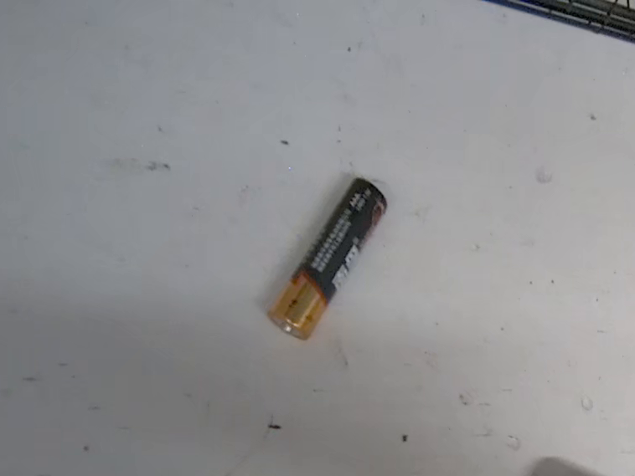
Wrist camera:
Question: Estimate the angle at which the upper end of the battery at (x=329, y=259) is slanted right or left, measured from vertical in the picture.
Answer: 32° right

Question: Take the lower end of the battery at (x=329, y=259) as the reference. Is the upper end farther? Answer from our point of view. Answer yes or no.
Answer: Yes

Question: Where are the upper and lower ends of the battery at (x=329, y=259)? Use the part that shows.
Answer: (x=375, y=186) and (x=284, y=331)

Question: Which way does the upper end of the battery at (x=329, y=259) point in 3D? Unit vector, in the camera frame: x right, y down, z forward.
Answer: [0.54, -0.76, 0.35]

